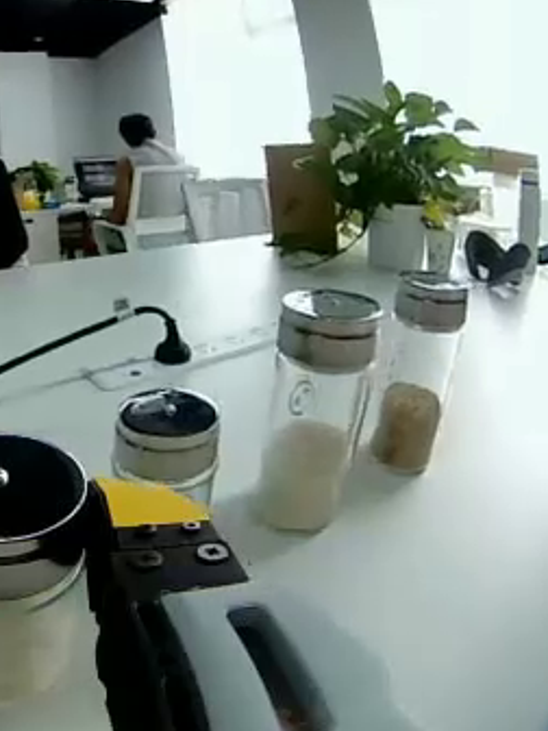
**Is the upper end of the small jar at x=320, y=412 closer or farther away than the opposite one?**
closer

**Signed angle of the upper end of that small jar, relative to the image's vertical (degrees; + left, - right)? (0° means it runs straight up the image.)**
-13

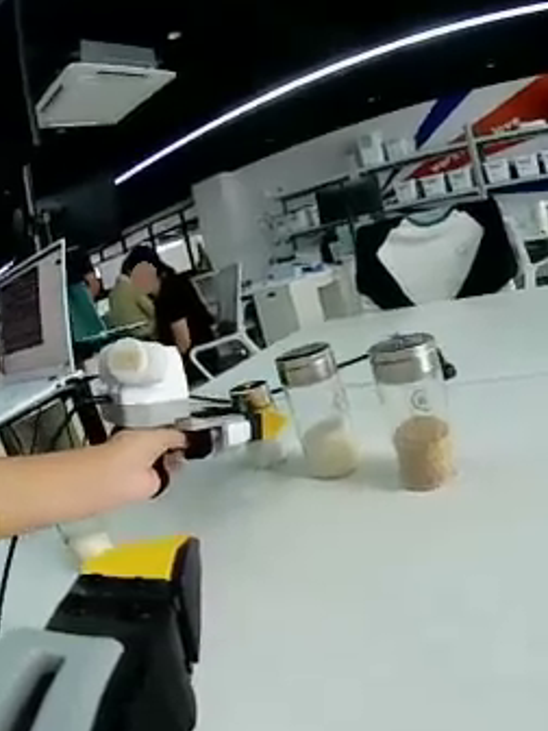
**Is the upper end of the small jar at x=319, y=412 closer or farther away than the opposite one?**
closer

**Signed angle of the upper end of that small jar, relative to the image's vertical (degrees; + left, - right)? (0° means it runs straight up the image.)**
15

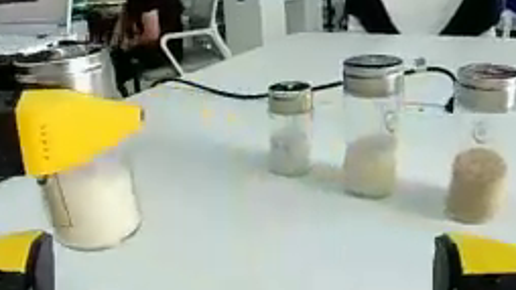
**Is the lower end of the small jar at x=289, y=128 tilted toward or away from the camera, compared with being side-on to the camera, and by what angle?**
21° away

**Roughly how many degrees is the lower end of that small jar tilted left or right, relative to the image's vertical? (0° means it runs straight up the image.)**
2° left

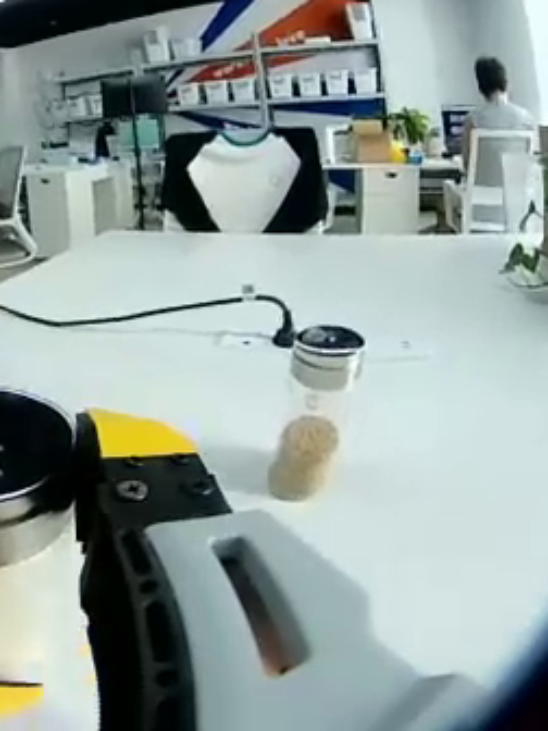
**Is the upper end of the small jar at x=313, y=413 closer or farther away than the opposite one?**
closer

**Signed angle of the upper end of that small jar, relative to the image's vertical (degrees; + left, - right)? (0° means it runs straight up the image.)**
-11

